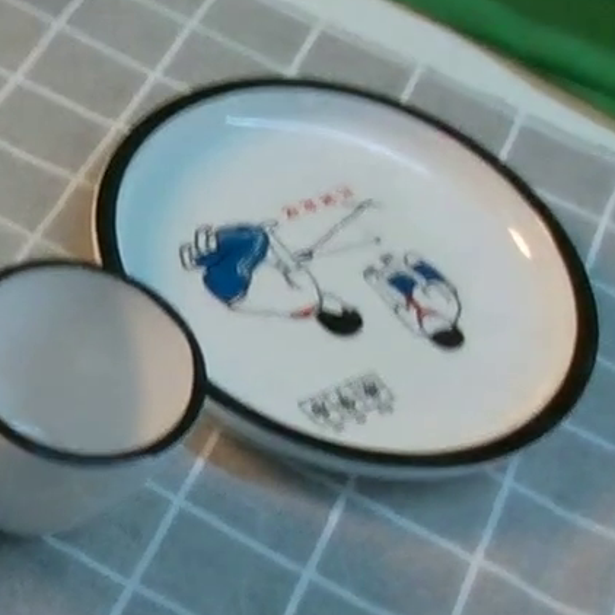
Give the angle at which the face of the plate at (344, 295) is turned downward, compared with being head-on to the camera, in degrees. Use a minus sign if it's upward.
-39
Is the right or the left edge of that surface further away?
the right edge
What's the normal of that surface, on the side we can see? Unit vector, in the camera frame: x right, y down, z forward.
(0.36, -0.58, -0.74)
